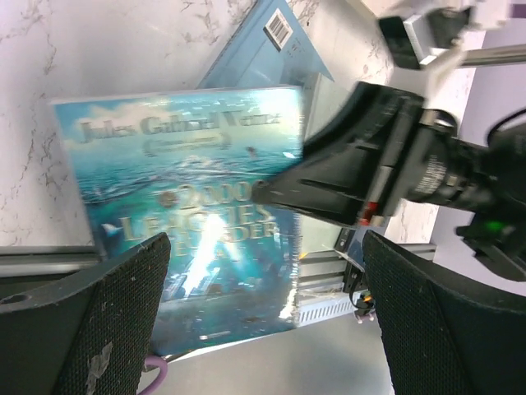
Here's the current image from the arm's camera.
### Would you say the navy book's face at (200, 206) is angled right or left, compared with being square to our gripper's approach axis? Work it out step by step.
Normal (right, down, forward): [0.23, 0.36, -0.91]
Fingers: [0.01, -0.77, 0.64]
Result: Right.

